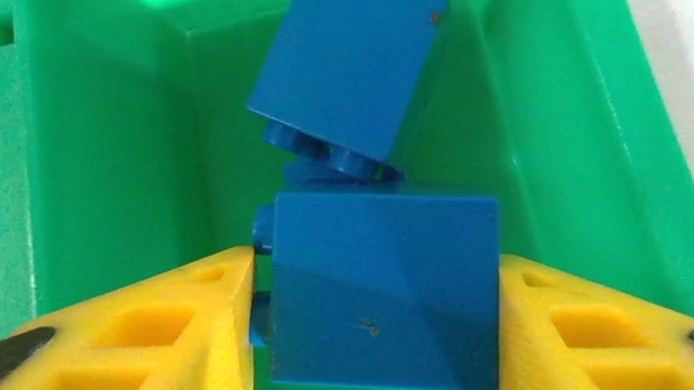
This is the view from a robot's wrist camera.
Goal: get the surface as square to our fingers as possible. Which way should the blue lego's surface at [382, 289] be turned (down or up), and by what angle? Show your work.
Normal (right, down, forward): [-0.12, 0.06, -0.99]
Fingers: [0.05, -0.60, 0.80]
Result: turn it 33° down
